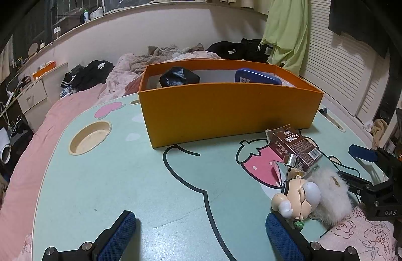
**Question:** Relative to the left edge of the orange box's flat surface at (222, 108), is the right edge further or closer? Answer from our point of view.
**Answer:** Further

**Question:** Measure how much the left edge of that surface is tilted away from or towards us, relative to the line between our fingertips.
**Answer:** Towards us by 14 degrees

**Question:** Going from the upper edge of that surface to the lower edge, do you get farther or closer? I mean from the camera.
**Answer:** Farther

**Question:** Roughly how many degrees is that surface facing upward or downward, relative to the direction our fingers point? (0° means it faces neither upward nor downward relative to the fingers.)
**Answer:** Downward by 38 degrees

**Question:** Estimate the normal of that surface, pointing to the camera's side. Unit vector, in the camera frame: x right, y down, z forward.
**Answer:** x=0.24, y=0.61, z=-0.75

